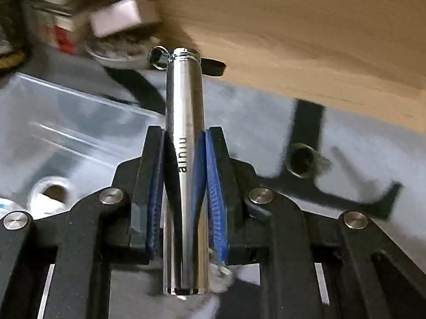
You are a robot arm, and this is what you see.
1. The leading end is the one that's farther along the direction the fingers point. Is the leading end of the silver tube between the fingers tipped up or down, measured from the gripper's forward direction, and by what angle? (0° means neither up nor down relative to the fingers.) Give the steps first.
Ends: upper <183, 48>; lower <185, 294>
Axis, lower to upper (right, down, forward): [-0.05, -0.95, 0.31]
Fingers: [-0.10, -0.54, 0.83]
Result: 39 degrees up.
